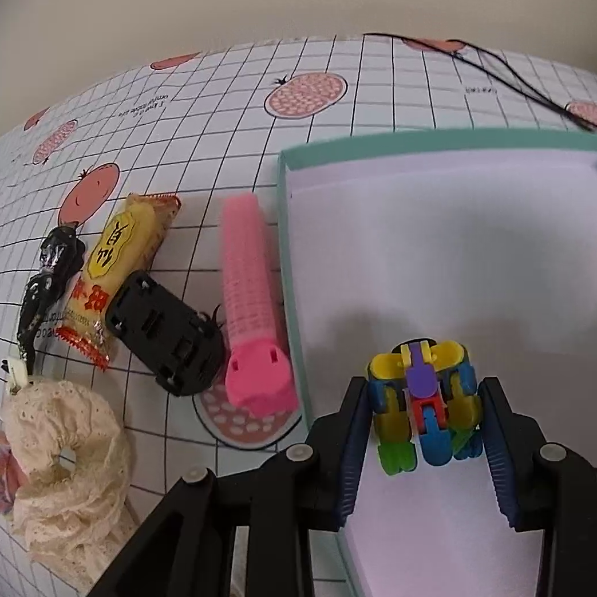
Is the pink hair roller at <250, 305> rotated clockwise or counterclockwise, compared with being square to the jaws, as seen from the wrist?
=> CCW
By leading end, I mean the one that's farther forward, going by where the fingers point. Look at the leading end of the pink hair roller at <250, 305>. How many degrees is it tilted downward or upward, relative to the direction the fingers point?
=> 49 degrees up
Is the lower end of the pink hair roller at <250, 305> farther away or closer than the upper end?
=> closer
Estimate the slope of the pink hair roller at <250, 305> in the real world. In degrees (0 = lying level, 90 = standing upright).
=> 3 degrees
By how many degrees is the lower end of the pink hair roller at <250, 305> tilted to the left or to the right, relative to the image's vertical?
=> 6 degrees right
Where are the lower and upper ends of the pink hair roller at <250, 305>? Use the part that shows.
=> <267, 416> and <244, 192>
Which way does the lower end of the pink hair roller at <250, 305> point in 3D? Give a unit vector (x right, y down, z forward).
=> x=0.16, y=0.86, z=-0.49
